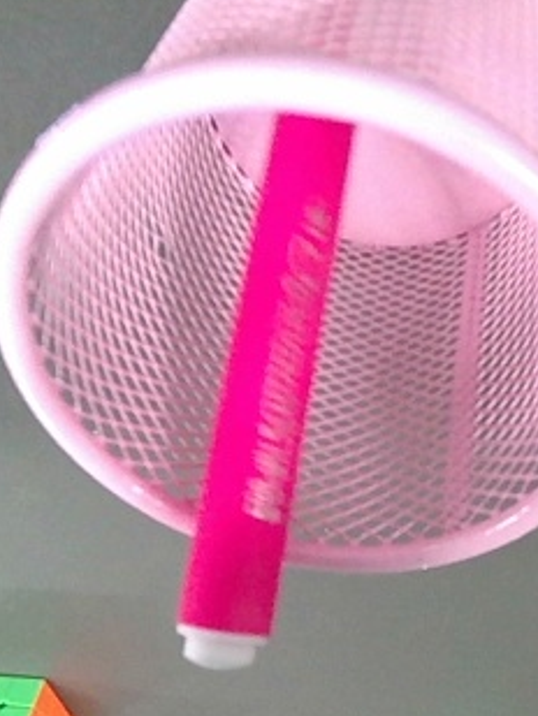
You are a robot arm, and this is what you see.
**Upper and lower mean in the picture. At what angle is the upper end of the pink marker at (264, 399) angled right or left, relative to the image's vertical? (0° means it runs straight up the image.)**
11 degrees right

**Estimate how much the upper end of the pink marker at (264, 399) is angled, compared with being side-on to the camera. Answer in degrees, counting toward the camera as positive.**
-2

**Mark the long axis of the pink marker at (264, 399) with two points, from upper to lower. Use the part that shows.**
(317, 116) and (214, 669)

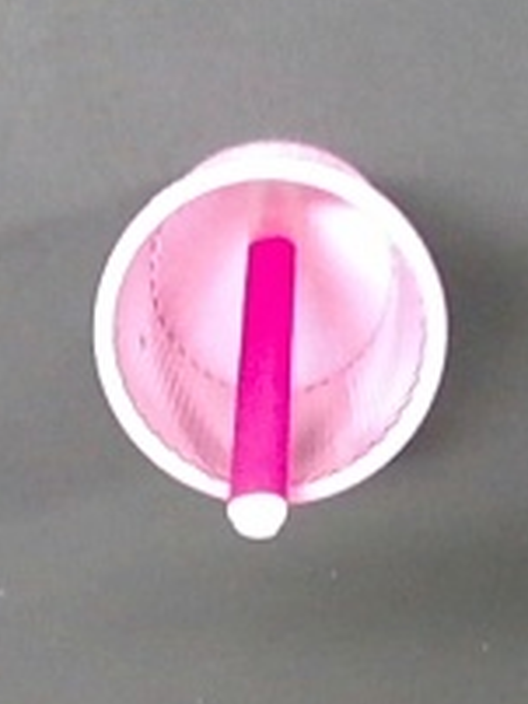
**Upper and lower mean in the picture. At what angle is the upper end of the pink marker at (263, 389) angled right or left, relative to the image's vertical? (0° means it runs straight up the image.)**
3 degrees right

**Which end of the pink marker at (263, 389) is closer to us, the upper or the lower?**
the lower end

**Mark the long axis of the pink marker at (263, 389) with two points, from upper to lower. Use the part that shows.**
(271, 236) and (256, 538)

